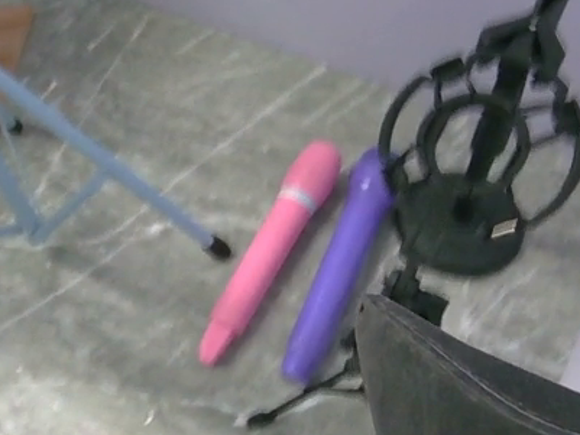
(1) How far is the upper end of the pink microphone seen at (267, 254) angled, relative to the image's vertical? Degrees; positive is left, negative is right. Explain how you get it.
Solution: Ends: upper (331, 143); lower (203, 363)
Result: -30
